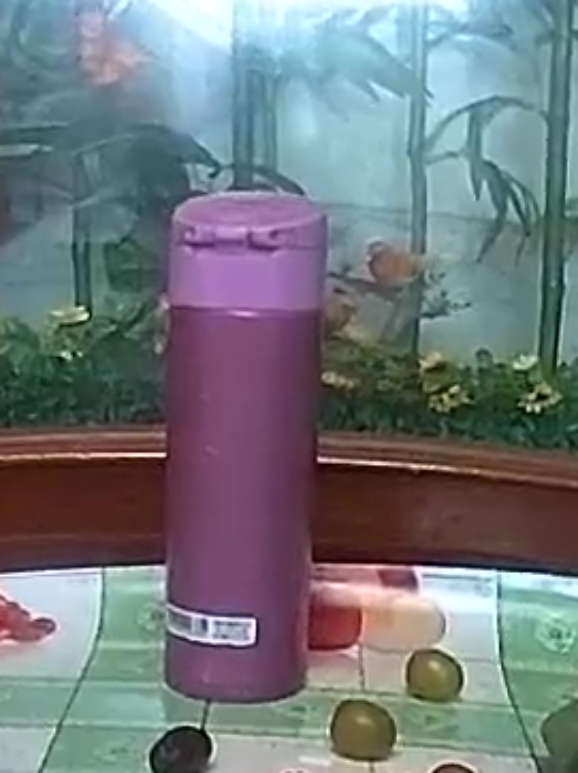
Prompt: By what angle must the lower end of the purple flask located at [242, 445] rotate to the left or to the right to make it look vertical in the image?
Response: turn it 1° right

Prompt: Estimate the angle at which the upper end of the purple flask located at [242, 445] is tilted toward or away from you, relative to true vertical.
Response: 0°

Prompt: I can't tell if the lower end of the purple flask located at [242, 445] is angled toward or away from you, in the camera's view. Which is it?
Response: away

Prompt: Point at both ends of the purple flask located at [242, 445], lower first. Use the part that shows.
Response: [235, 702] and [248, 193]

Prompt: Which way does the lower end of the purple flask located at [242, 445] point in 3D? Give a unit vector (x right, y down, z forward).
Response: (-0.04, 0.99, 0.12)

